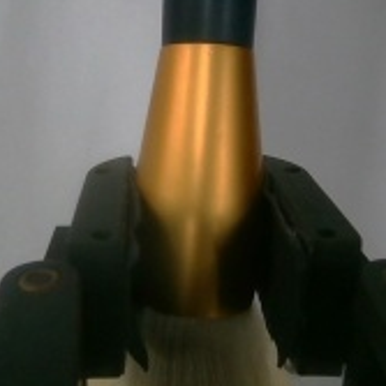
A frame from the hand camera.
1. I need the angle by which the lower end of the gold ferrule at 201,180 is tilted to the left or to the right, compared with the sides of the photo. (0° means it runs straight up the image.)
3 degrees left
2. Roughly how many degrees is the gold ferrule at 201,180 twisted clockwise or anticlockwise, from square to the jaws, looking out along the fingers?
3 degrees clockwise
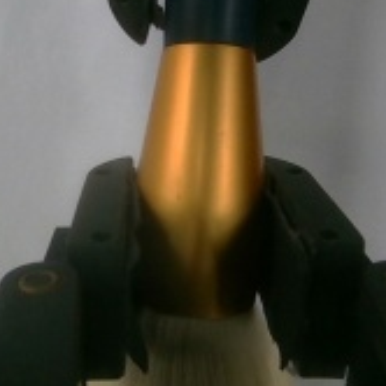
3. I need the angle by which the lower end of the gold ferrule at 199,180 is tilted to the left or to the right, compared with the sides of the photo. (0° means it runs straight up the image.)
1 degree right
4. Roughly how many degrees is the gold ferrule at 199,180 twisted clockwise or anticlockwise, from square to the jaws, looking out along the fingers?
0 degrees
